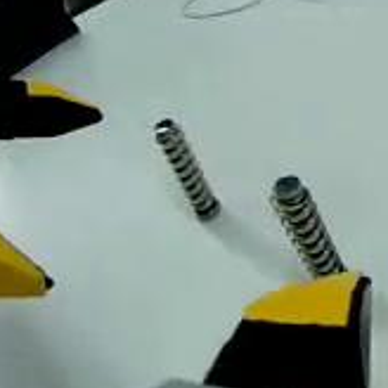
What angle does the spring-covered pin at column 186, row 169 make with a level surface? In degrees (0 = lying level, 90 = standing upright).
89 deg

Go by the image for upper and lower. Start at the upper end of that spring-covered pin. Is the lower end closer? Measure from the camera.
no

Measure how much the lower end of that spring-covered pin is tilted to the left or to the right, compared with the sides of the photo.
27 deg right

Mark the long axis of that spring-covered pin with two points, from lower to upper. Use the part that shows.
column 212, row 217 and column 162, row 120

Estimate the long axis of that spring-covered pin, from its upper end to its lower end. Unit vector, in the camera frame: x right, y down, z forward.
[0.41, 0.74, 0.53]

